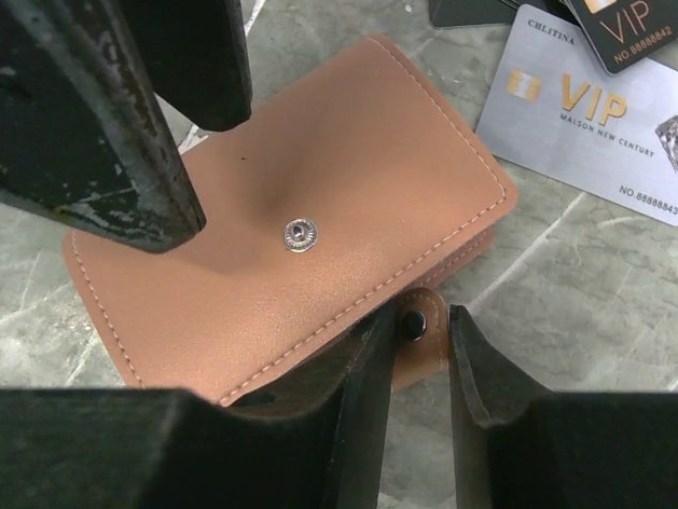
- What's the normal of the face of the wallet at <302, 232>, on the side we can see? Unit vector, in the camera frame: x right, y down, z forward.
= (-0.22, -0.24, -0.95)
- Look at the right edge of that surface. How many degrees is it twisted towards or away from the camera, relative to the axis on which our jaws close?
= Towards by 1 degree.
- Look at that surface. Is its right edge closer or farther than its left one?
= Closer.
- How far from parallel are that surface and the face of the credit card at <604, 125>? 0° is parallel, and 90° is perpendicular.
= 18 degrees.
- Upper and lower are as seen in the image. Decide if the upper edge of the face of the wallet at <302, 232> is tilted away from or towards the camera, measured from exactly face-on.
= Away.
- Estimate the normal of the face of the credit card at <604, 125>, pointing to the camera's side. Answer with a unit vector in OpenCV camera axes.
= (-0.07, 0.04, -1.00)
